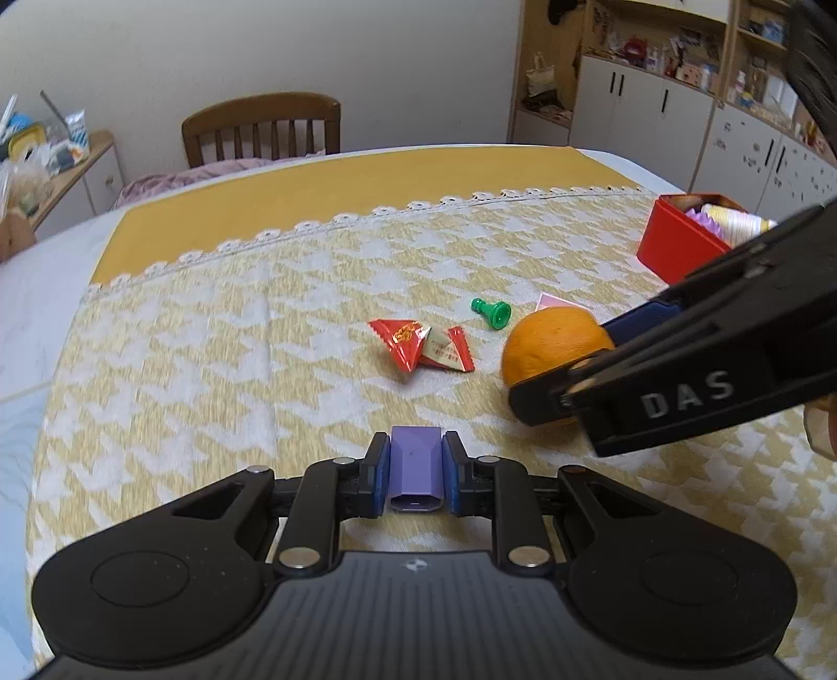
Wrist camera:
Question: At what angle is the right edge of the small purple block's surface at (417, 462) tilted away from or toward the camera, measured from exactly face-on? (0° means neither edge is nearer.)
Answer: 0°

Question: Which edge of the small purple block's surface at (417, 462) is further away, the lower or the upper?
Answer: The upper edge

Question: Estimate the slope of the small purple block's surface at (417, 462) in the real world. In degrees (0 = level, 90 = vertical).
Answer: 4°

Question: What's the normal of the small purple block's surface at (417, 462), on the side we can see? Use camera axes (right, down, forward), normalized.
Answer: x=0.00, y=-0.74, z=-0.68

